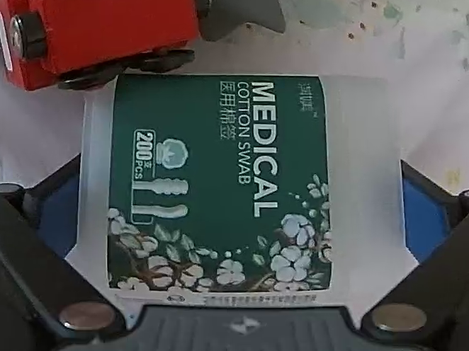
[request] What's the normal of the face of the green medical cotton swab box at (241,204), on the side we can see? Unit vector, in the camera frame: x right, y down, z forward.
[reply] [0.09, -0.16, -0.98]
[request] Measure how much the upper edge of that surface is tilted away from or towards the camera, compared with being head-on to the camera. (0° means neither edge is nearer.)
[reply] 6° away
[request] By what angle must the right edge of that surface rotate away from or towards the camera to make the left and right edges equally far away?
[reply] turn it 6° towards the camera
